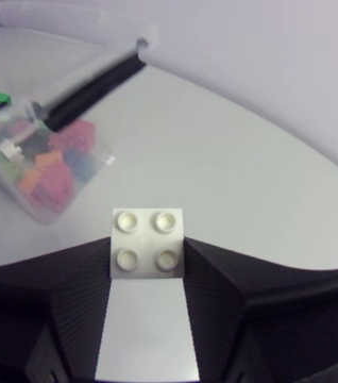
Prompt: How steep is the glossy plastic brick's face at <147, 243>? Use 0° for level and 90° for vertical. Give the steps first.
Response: Normal (right, down, forward): [0.10, -0.27, -0.96]
Up: [0.20, -0.54, -0.82]
Result: 19°

